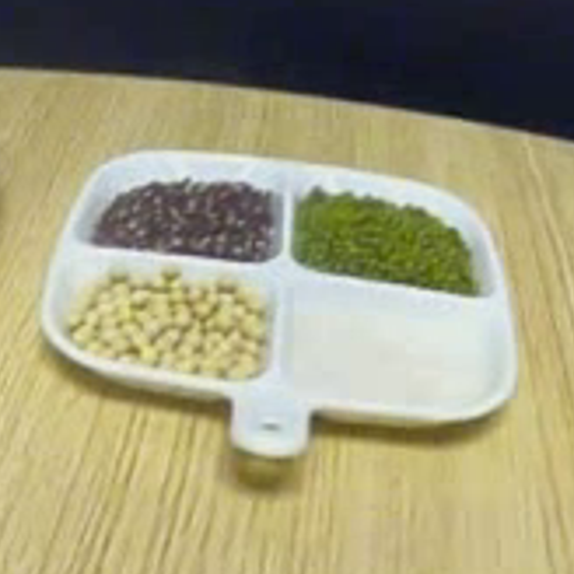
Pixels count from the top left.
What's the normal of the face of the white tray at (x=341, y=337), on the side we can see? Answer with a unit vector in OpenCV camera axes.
x=0.07, y=-0.81, z=-0.58
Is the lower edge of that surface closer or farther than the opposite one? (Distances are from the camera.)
closer
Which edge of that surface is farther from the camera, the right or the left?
right
